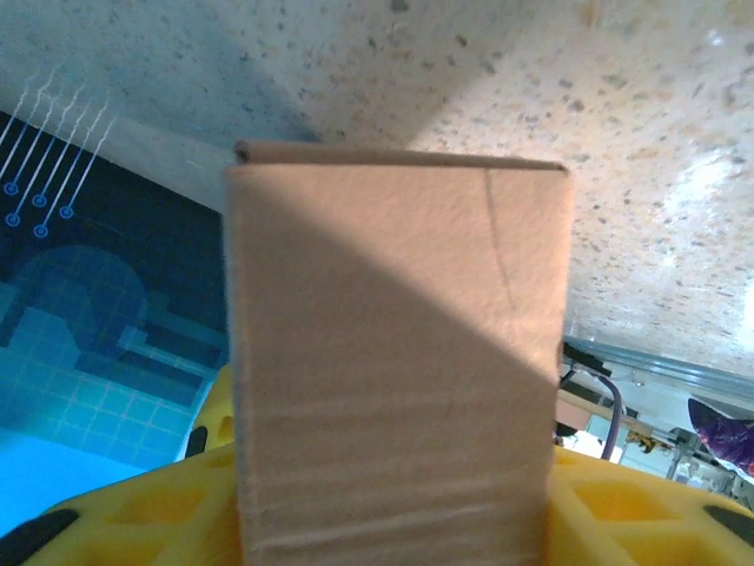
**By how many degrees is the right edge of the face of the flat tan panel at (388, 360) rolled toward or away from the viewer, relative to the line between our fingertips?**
12 deg away

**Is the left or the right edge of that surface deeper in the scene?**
Right

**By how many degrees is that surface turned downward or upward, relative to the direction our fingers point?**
17 deg up

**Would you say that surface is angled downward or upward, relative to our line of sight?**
Down

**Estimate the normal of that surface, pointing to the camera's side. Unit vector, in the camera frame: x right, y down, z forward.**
(0.19, 0.15, -0.97)

